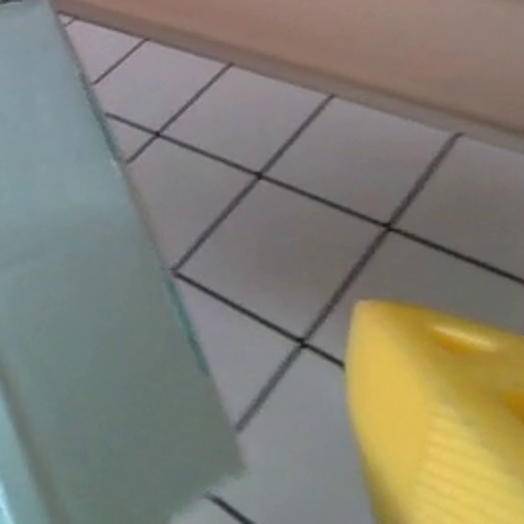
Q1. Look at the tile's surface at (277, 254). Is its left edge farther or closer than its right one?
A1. farther

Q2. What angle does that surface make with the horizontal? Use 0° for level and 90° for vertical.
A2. 0 degrees

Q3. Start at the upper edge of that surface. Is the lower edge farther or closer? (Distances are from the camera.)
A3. closer

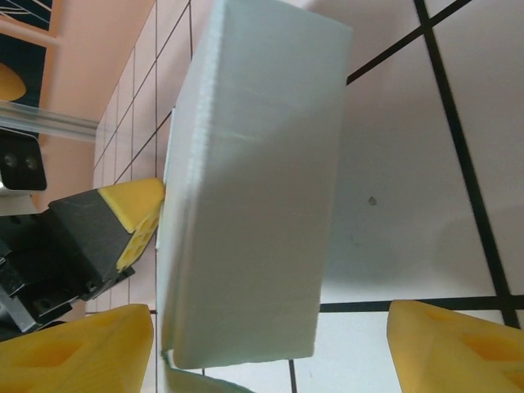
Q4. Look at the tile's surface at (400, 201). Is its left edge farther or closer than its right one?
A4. farther

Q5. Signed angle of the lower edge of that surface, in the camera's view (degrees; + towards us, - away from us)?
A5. 6

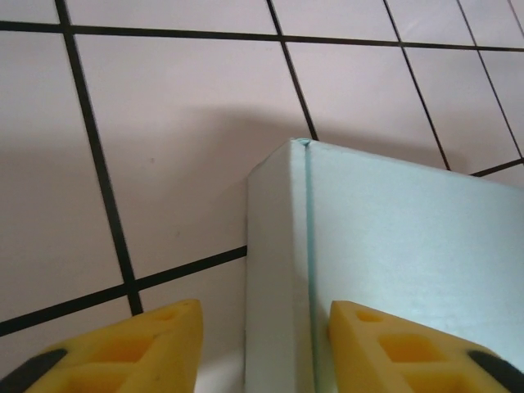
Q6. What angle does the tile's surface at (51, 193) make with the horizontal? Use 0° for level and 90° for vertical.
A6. 0 degrees

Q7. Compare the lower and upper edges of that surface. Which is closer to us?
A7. the lower edge

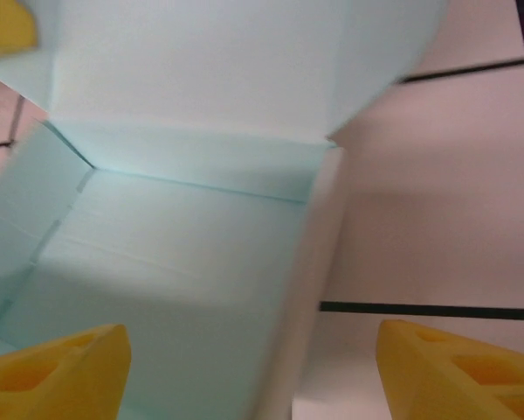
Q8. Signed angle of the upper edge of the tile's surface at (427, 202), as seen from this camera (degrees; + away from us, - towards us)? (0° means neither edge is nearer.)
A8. 17

